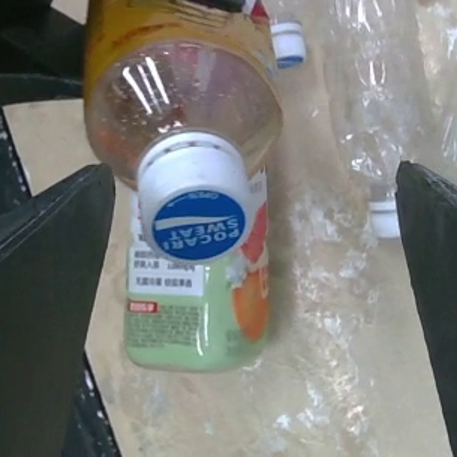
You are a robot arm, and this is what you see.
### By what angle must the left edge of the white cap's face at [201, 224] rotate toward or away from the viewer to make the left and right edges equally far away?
turn it 6 deg away from the viewer

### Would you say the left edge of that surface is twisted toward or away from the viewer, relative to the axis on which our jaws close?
toward

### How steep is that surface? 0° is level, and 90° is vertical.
46 deg

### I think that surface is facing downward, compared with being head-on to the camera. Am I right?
yes

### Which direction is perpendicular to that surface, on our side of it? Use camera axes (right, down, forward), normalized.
[0.12, 0.61, -0.79]

